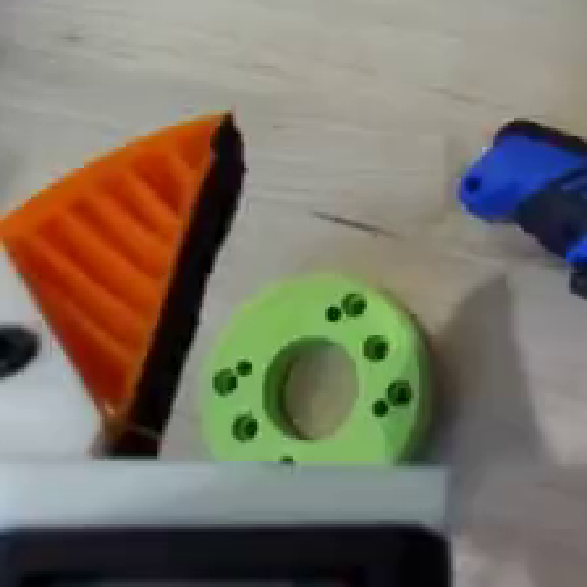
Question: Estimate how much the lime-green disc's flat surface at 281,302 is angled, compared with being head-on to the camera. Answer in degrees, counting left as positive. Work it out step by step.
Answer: Normal (right, down, forward): (-0.33, -0.19, -0.92)
Result: 20

